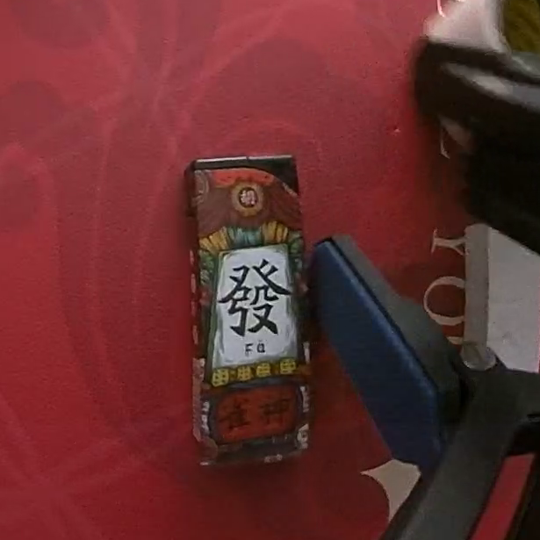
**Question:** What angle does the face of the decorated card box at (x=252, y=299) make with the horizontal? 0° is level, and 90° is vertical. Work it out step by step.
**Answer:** Normal (right, down, forward): x=0.30, y=-0.04, z=-0.95
Up: x=0.34, y=-0.02, z=-0.94
Result: 3°

